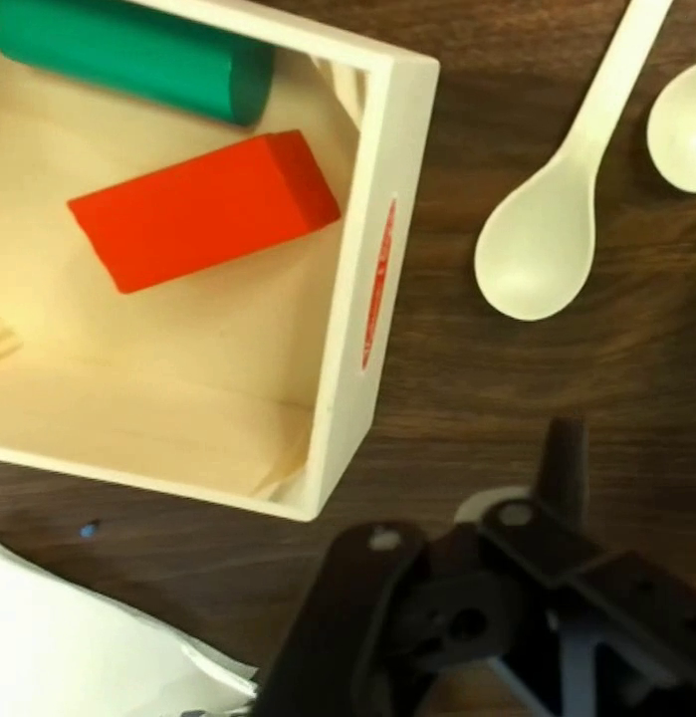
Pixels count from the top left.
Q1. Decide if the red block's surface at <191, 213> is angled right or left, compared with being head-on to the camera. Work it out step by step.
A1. Normal (right, down, forward): (-0.26, 0.38, -0.89)
Result: left

